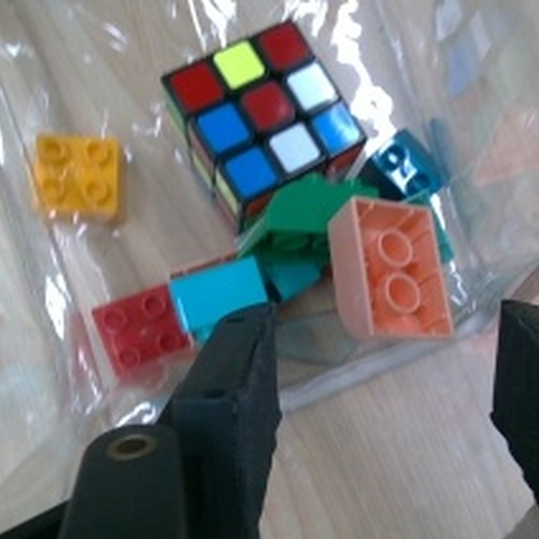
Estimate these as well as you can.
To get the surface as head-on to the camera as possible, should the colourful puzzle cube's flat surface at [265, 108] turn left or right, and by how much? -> Turn it left by 5°.
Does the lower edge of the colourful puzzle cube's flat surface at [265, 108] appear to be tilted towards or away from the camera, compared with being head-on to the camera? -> Towards the camera.
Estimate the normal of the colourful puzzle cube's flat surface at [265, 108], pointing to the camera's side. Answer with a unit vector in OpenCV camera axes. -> x=0.08, y=-0.18, z=-0.98
